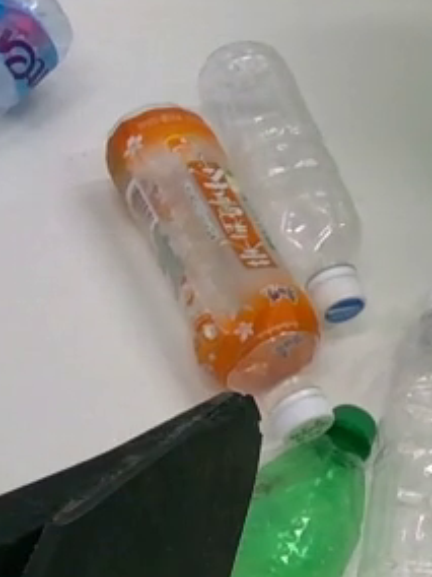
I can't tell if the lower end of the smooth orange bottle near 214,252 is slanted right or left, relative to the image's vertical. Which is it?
Right.

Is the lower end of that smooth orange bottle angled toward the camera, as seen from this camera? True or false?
True.

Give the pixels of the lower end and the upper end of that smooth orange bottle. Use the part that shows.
284,384 and 139,110

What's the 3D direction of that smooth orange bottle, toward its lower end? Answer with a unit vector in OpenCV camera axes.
(0.39, 0.79, -0.48)

